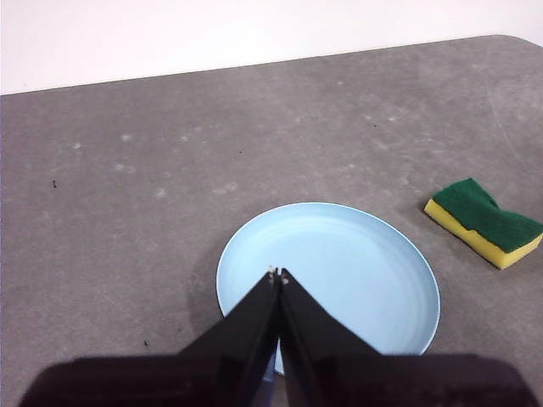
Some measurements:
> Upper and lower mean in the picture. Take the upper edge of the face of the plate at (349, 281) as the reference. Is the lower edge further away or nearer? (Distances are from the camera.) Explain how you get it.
Normal (right, down, forward): [0.03, -0.73, -0.68]
Result: Nearer
